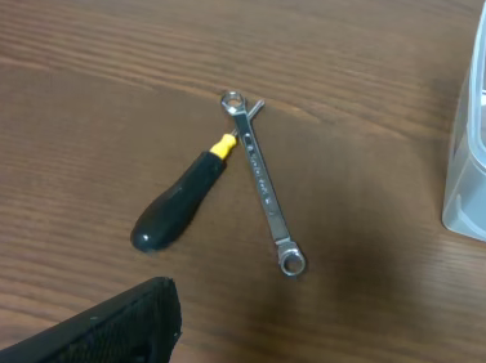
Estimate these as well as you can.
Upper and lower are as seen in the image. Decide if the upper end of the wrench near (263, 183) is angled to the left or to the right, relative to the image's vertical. To the left.
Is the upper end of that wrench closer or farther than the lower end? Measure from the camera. Farther.
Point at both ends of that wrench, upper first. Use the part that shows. (231, 90) and (295, 276)
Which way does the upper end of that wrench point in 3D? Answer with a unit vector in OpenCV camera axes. x=-0.26, y=-0.82, z=0.51
